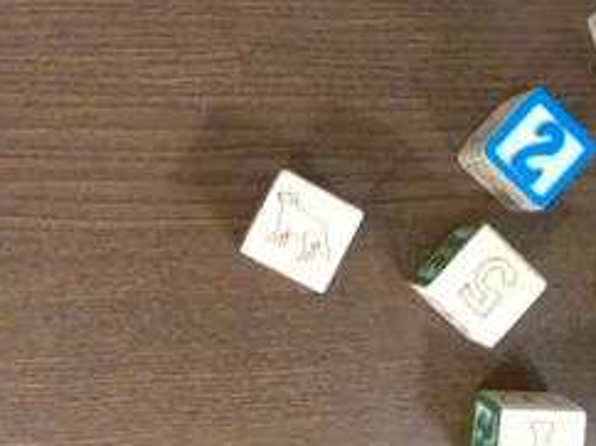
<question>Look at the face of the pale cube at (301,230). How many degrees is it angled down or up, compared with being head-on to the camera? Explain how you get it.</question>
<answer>Normal (right, down, forward): [0.05, 0.02, -1.00]
Result: down by 2°</answer>
